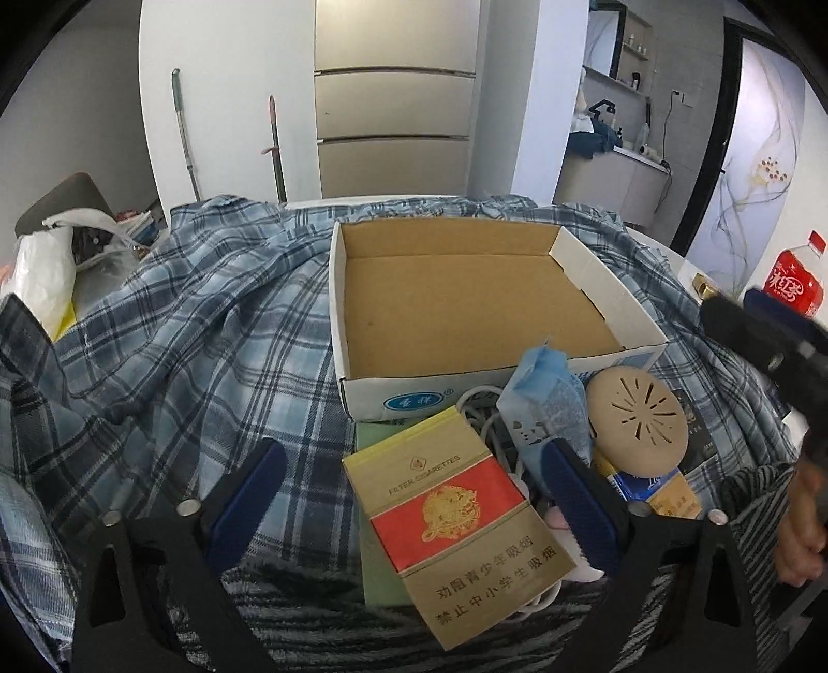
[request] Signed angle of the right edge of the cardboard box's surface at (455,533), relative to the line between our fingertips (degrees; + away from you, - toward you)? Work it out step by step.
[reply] Normal (right, down, forward): [-0.07, -0.72, -0.70]
Line between the fingertips: [1.00, 0.01, 0.01]
Result: -5
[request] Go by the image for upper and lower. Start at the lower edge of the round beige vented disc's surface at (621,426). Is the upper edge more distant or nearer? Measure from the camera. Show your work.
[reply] Normal (right, down, forward): [0.05, -0.75, -0.65]
Result: more distant
